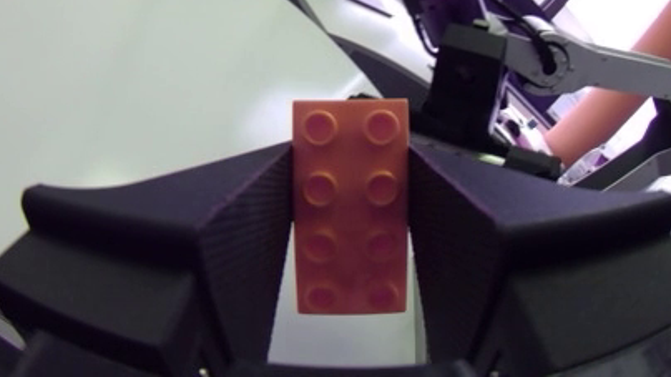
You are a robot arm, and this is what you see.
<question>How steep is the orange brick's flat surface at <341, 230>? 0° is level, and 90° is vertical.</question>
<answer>70 deg</answer>
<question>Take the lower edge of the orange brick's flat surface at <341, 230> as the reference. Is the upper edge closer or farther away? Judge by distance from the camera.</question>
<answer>closer</answer>
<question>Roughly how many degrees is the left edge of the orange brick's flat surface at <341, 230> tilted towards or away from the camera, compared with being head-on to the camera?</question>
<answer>4 deg away from the camera</answer>
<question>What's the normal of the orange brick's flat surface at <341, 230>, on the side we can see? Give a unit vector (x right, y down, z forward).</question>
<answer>x=-0.08, y=0.30, z=-0.95</answer>
